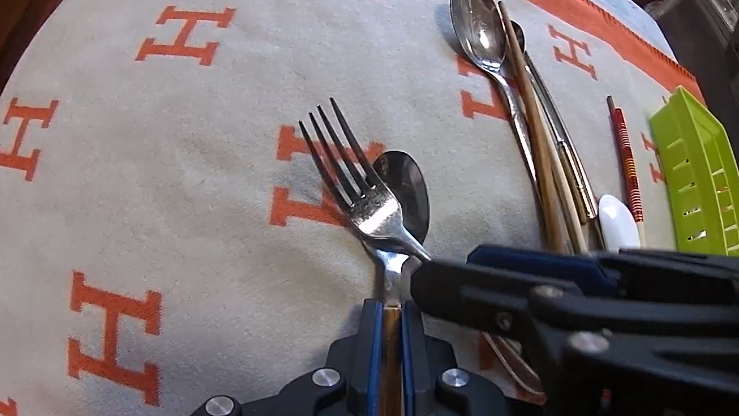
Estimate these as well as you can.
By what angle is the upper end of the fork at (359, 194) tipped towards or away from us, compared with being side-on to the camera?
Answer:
16 degrees away
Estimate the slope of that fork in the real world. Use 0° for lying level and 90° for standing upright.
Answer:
6 degrees
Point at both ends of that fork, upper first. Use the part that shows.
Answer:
(297, 123) and (421, 266)
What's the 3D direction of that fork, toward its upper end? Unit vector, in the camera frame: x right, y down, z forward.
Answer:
x=-0.64, y=-0.74, z=0.20
